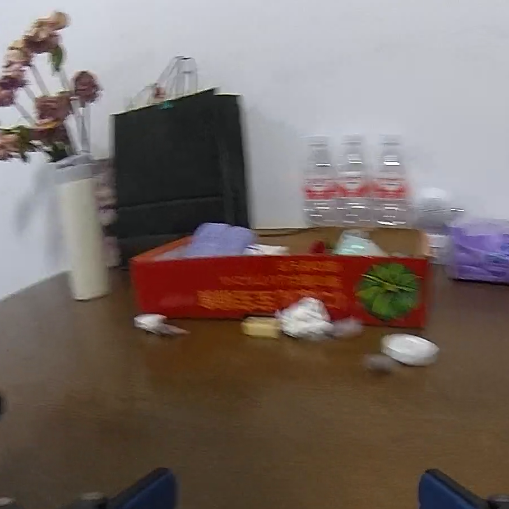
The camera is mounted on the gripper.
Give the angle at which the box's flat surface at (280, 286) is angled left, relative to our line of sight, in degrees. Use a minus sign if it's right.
17
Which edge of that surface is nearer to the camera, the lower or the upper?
Upper
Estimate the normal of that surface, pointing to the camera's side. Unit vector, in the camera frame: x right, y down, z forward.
[-0.33, 0.22, -0.92]
